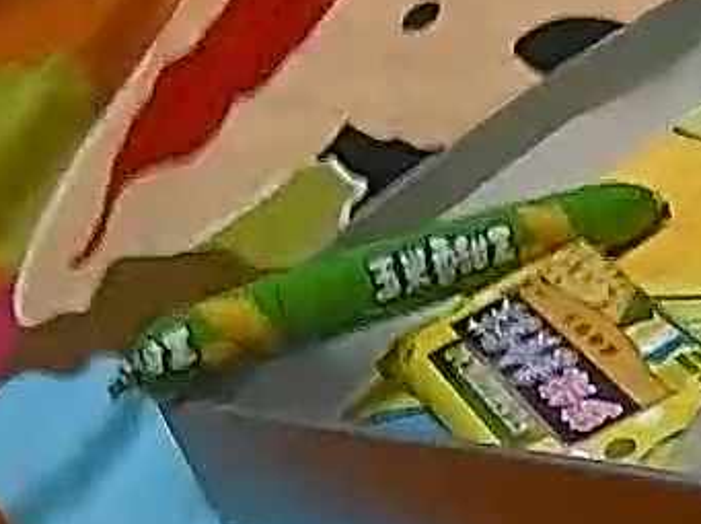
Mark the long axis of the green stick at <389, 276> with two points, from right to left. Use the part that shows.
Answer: <666, 195> and <120, 377>
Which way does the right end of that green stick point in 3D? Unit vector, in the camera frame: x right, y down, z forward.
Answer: (0.87, -0.23, 0.44)
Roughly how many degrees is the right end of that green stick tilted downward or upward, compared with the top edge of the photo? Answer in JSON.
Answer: {"direction": "up", "degrees": 18}
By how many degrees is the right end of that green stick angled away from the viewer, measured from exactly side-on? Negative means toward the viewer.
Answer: 28
